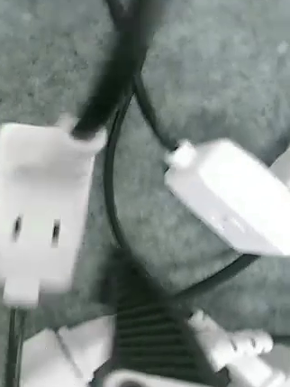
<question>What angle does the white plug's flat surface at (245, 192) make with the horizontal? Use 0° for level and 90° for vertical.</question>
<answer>11°.</answer>
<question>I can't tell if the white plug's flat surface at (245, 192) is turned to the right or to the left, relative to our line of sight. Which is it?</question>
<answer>Right.</answer>
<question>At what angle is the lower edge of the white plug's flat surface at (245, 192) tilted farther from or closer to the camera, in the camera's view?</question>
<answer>0°.</answer>
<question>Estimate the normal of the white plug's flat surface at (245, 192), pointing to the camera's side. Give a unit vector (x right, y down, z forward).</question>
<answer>[0.18, 0.00, -0.98]</answer>
